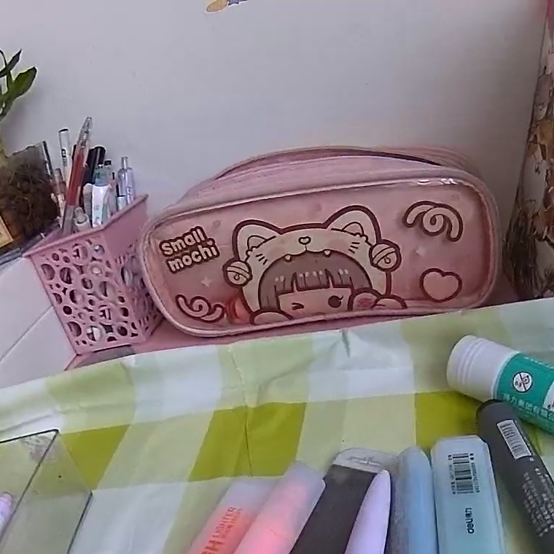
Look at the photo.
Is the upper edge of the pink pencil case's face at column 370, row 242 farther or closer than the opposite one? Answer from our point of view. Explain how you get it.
Normal (right, down, forward): (-0.12, 0.34, -0.93)
Result: closer

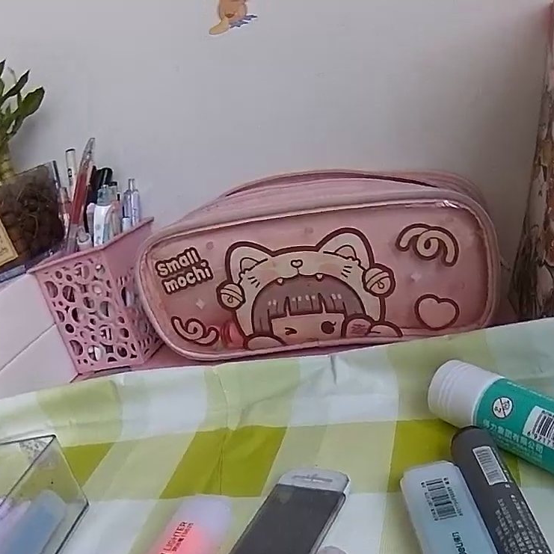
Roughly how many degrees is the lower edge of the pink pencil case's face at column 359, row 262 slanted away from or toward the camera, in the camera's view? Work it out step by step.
Normal (right, down, forward): (-0.20, 0.27, -0.94)
Result: away by 14°

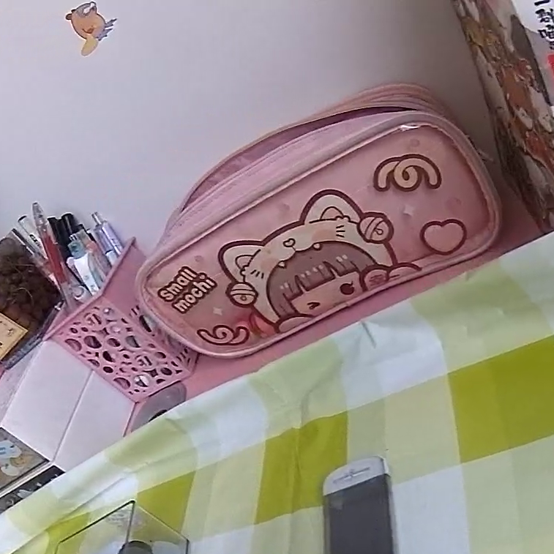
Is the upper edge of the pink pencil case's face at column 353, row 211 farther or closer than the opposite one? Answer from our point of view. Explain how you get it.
Normal (right, down, forward): (-0.07, 0.47, -0.88)
Result: closer

